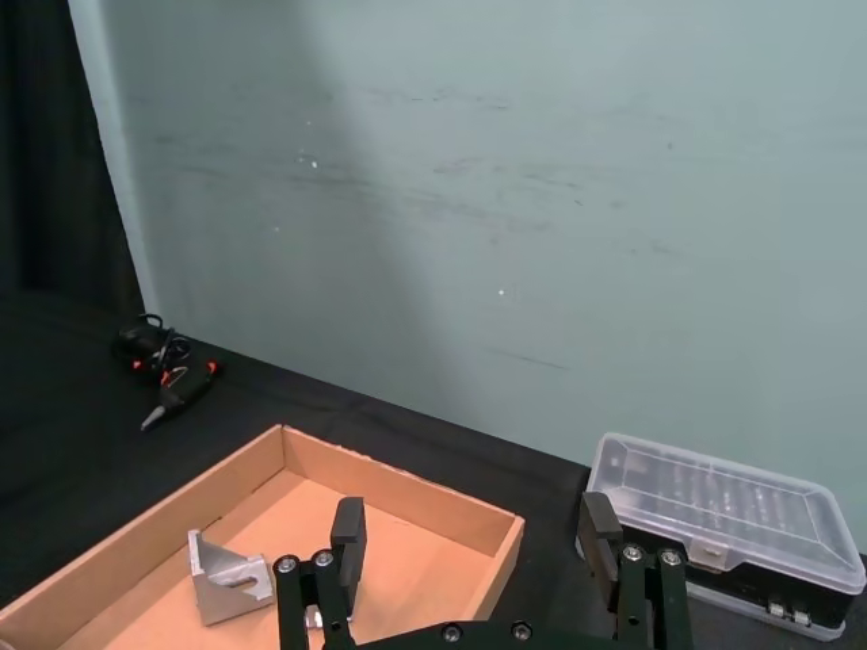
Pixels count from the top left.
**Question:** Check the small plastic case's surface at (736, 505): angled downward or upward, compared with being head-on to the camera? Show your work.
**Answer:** Normal (right, down, forward): x=0.04, y=-0.91, z=-0.41
Result: up

